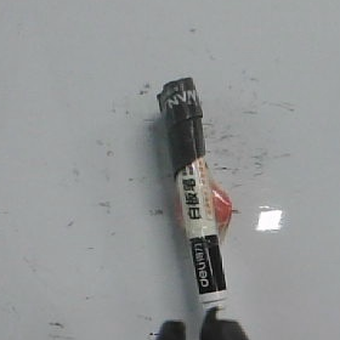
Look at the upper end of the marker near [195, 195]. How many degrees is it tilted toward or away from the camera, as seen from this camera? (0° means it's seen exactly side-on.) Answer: away from the camera by 4 degrees
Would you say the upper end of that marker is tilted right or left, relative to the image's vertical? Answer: left
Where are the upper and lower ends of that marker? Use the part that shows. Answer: [175, 79] and [214, 308]
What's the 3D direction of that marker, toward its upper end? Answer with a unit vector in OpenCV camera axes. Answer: [-0.17, -0.98, 0.12]
